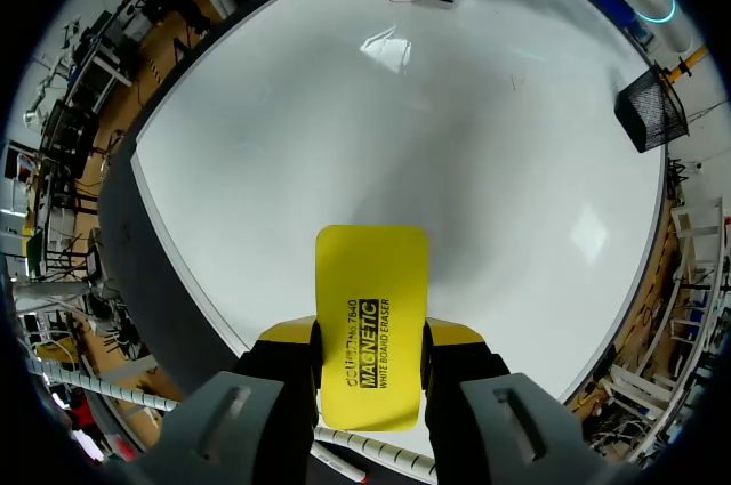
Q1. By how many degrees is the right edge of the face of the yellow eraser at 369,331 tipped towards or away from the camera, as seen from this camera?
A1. away from the camera by 1°

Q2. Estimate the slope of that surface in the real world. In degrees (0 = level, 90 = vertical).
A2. 7°

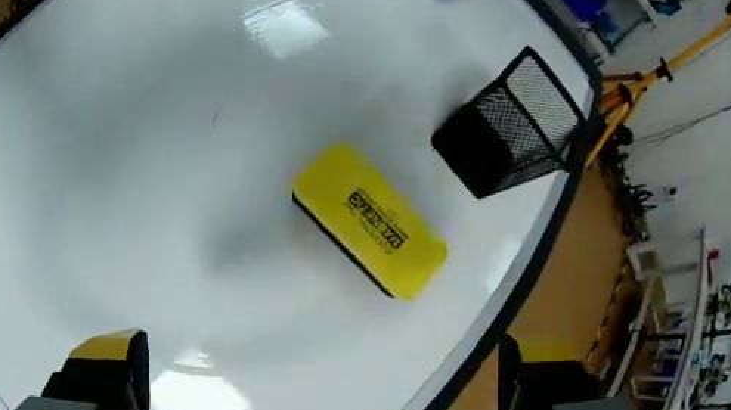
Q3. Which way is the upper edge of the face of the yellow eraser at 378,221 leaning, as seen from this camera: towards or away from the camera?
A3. away from the camera

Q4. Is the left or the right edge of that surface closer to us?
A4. the left edge

